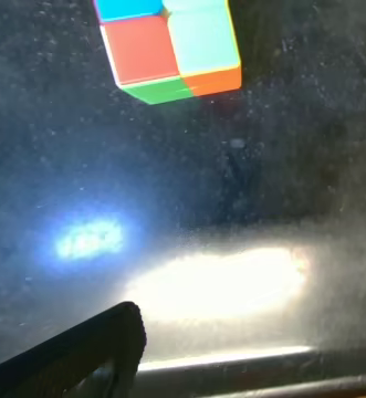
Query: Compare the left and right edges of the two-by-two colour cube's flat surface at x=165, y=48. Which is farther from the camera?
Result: Left.
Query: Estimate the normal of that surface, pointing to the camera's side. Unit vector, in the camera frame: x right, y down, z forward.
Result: x=-0.16, y=0.09, z=-0.98
